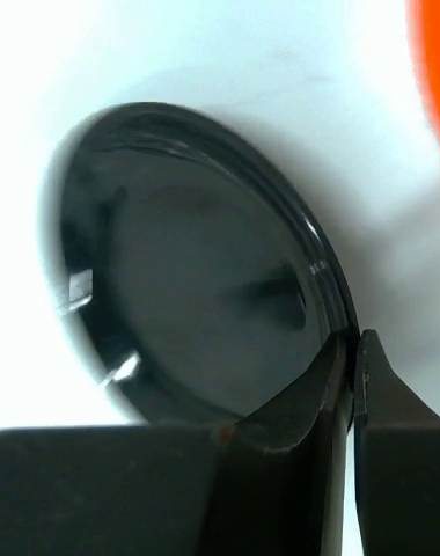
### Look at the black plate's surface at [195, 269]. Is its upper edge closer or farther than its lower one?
closer

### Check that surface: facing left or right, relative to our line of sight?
left

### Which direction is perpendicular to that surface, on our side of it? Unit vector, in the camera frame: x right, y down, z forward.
(-0.58, 0.35, -0.73)

